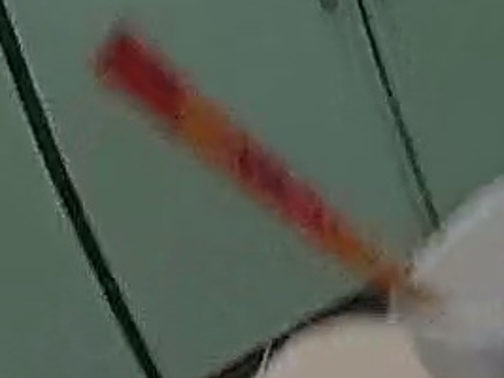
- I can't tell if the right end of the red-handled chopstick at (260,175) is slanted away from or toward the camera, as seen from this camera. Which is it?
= Away from the camera.
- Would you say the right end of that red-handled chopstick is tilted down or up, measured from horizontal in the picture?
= Down.
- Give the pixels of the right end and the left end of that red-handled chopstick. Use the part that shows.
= (423,301) and (103,43)
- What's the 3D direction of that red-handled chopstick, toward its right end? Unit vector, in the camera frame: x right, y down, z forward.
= (0.78, 0.57, 0.25)
